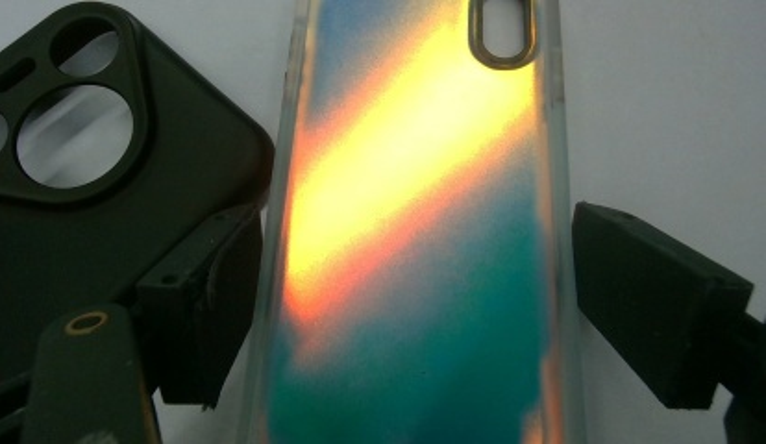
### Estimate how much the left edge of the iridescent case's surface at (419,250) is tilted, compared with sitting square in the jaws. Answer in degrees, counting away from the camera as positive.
0

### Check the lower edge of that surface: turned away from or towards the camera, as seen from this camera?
towards

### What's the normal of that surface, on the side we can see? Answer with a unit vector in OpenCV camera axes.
x=0.02, y=-0.24, z=-0.97

